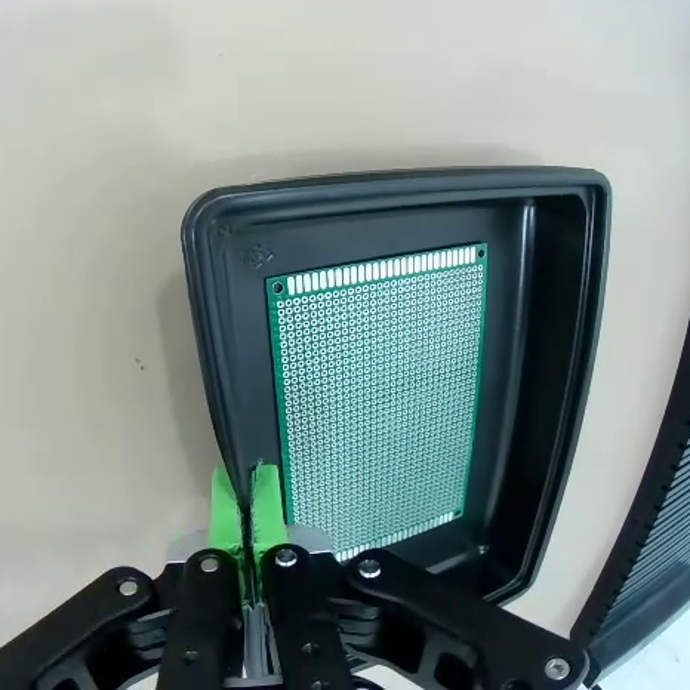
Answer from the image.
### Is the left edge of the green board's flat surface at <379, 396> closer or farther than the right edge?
closer

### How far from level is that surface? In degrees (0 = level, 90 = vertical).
2°

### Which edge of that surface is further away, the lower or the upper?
the lower edge

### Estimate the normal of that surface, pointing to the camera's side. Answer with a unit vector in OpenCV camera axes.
x=0.45, y=0.36, z=-0.82

